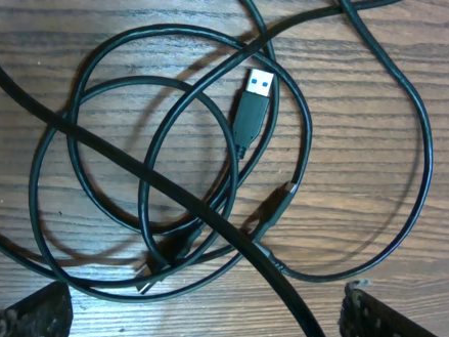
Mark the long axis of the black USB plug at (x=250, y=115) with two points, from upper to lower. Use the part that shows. (x=264, y=71) and (x=237, y=157)
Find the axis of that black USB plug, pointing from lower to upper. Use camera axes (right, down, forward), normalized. [0.29, -0.95, -0.14]
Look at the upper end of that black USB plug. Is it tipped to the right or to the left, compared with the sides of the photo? To the right.
